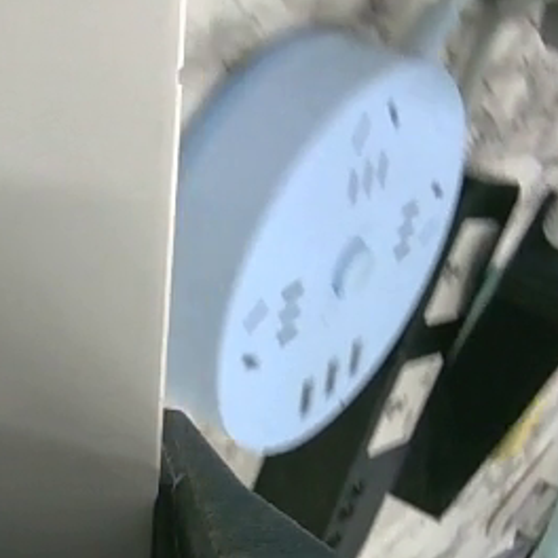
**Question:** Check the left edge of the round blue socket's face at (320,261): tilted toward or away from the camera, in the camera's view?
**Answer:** Toward the camera

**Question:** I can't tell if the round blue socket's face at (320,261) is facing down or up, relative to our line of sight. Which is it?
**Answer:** Down

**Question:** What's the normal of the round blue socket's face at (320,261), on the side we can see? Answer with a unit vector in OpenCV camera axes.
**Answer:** (0.79, 0.40, -0.45)

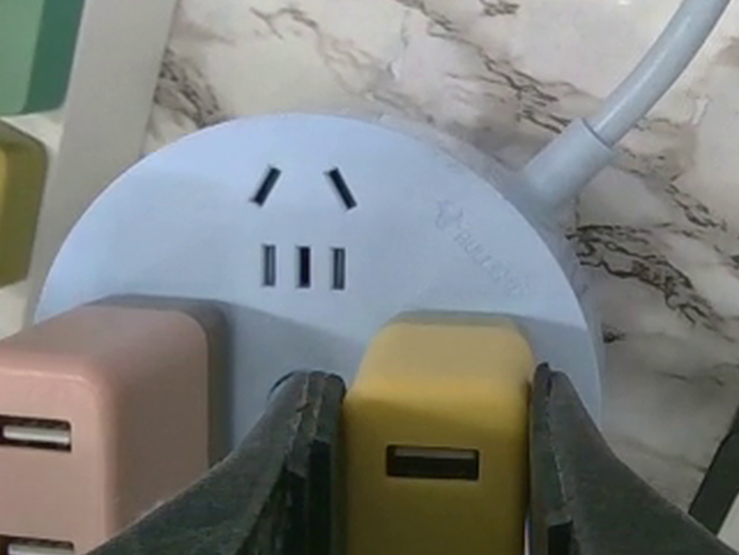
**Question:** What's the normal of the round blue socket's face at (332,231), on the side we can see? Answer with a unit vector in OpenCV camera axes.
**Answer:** (-0.23, 0.19, -0.95)

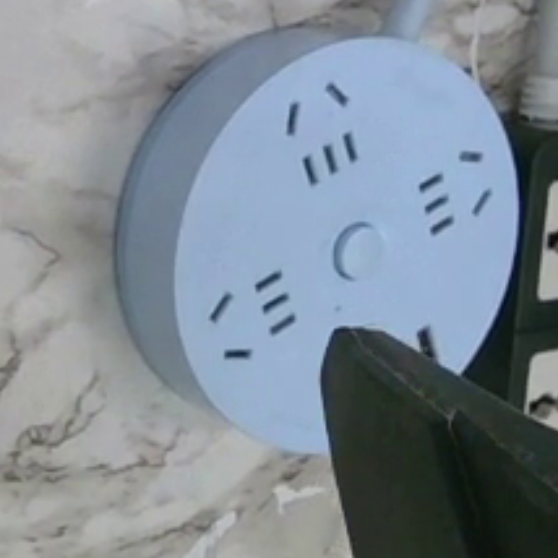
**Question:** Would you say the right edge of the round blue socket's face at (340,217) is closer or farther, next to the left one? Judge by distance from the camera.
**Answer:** Farther

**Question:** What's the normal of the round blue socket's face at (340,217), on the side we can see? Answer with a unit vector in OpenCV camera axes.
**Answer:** (0.57, 0.24, -0.78)

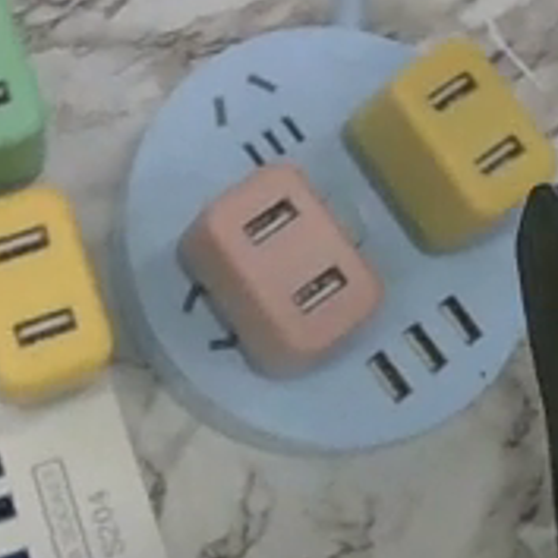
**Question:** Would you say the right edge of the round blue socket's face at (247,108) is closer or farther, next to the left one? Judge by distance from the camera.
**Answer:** Farther

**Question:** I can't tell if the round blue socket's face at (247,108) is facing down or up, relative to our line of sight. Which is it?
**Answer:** Up

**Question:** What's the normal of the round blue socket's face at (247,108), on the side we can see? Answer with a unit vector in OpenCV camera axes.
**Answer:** (0.23, -0.16, -0.96)

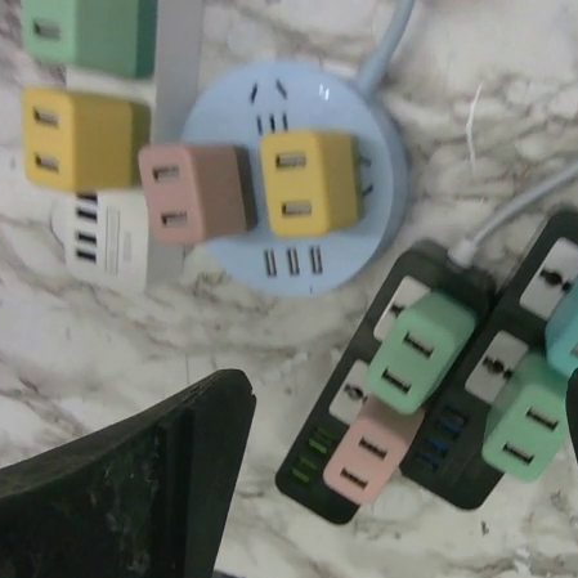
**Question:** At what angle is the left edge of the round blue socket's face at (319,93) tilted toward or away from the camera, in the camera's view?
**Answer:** Away from the camera by 22 degrees

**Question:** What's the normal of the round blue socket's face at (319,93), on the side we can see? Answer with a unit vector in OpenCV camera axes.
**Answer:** (-0.42, 0.24, -0.88)

